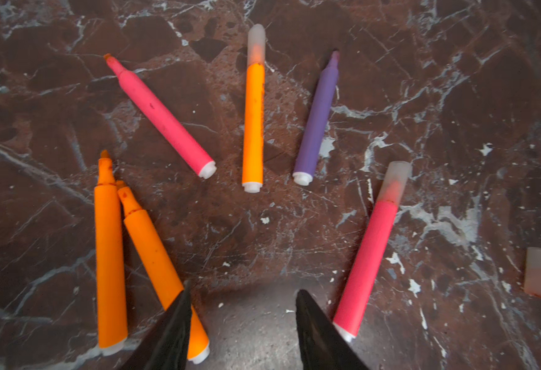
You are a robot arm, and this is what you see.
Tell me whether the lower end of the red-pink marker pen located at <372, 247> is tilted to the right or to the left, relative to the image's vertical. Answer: Left.
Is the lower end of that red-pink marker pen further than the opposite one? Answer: Nope.
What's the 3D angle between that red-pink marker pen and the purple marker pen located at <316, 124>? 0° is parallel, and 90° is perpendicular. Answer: 10°.
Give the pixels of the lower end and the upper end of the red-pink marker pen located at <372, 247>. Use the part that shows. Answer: <341, 337> and <402, 161>
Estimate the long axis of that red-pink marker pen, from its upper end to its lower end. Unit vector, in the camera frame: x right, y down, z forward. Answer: [-0.44, 0.86, -0.26]
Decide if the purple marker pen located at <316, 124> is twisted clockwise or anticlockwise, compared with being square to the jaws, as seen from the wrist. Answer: Clockwise.
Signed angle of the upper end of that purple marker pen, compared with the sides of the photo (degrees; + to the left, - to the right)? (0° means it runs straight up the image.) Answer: -14
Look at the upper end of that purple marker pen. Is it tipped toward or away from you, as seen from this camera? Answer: Away.
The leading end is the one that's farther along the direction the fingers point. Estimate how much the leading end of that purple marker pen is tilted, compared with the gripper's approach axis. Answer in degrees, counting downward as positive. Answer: -50
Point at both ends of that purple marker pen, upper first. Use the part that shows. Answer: <335, 50> and <301, 185>
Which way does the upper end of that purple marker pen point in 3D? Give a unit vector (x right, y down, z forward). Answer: [0.29, -0.92, 0.26]
